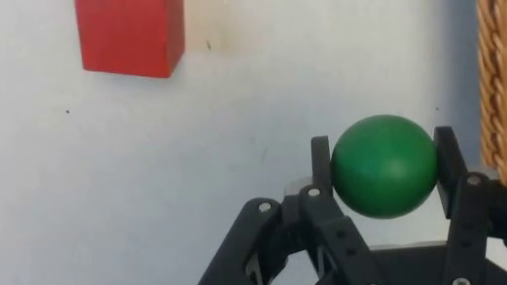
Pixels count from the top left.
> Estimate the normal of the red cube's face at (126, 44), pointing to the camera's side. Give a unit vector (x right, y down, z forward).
[-0.10, 0.48, -0.87]
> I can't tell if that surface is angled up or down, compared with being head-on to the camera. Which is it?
down
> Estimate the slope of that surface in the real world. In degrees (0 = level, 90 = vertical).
0 degrees
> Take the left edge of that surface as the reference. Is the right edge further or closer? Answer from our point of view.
closer
